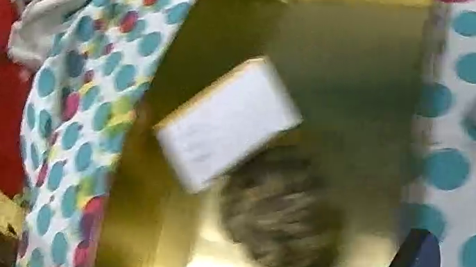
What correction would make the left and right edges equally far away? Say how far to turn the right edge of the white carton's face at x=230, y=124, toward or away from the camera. turn it away from the camera by 8 deg
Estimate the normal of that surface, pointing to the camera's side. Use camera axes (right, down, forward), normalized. x=-0.12, y=0.01, z=-0.99
